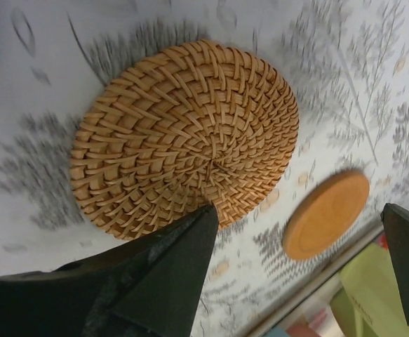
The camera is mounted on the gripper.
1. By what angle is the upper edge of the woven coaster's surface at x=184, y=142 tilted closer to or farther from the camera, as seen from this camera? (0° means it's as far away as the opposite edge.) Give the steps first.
Normal (right, down, forward): (0.41, 0.52, -0.75)
Result: Closer by 30°.
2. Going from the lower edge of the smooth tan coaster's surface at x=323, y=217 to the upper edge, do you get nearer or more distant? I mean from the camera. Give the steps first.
Normal (right, down, forward): (0.42, 0.55, -0.72)
Result: Nearer.
